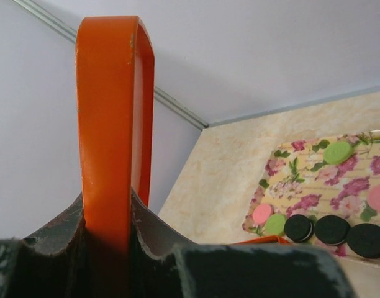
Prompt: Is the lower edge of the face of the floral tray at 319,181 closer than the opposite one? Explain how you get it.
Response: Normal (right, down, forward): [-0.75, -0.53, -0.39]
Result: Yes

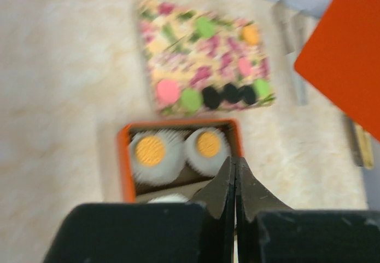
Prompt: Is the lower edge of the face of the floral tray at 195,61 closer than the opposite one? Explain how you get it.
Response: Normal (right, down, forward): [0.43, -0.18, -0.89]
Result: Yes

